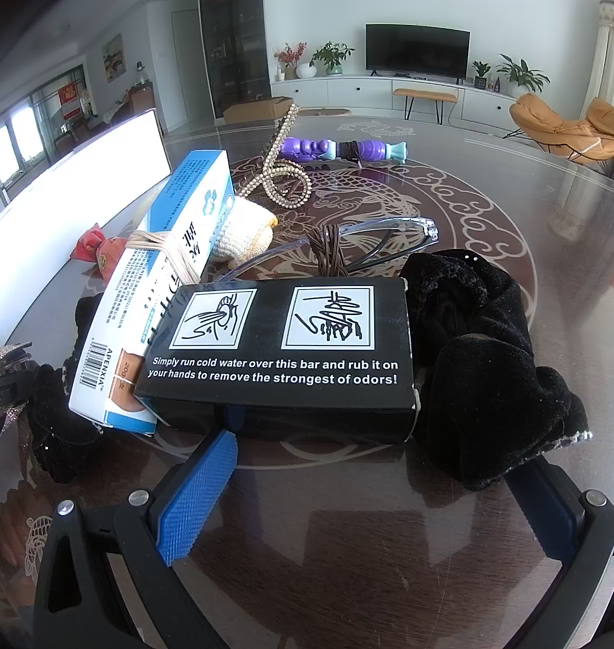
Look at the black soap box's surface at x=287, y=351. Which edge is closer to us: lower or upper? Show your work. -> Normal (right, down, forward): [-0.16, -0.62, -0.77]
Result: Lower
